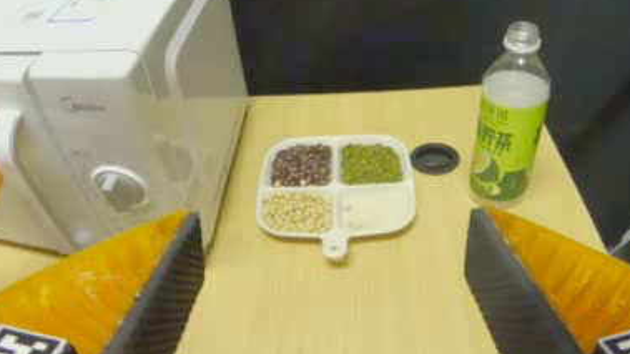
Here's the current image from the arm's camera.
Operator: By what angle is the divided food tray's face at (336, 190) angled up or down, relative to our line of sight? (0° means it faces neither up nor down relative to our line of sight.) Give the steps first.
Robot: Normal (right, down, forward): x=-0.10, y=-0.70, z=-0.71
Result: Up by 43°
